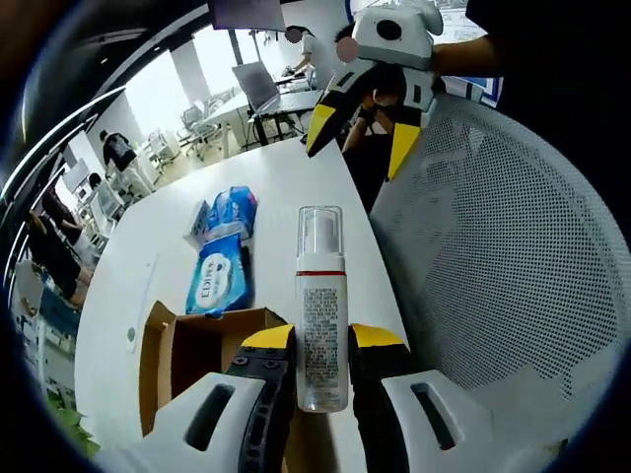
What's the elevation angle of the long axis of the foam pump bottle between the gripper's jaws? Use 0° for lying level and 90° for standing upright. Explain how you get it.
Ends: upper column 321, row 205; lower column 320, row 413
Axis, lower to upper (right, down, forward): (0.01, -0.93, 0.37)
Up: (-0.20, -0.63, -0.75)
Result: 17°.

